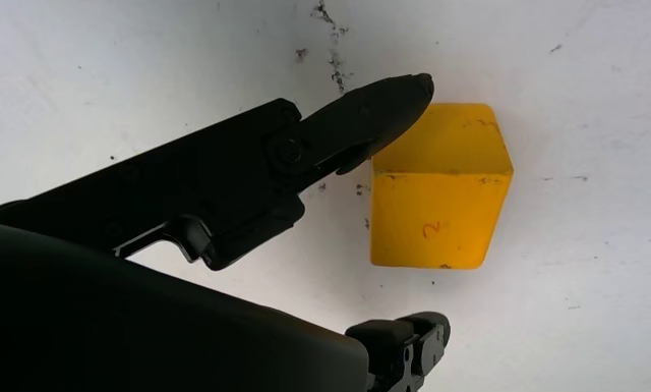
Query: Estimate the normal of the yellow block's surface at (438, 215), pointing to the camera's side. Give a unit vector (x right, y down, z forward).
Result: (-0.09, 0.60, -0.79)
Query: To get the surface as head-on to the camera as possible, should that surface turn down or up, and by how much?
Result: turn it 40 degrees up
